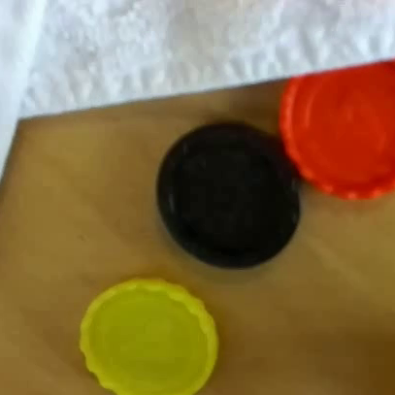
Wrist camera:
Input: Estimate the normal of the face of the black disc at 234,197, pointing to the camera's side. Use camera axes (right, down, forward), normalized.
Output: [-0.28, 0.19, -0.94]
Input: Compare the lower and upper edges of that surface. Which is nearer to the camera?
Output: upper
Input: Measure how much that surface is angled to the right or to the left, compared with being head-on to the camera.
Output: left by 14 deg
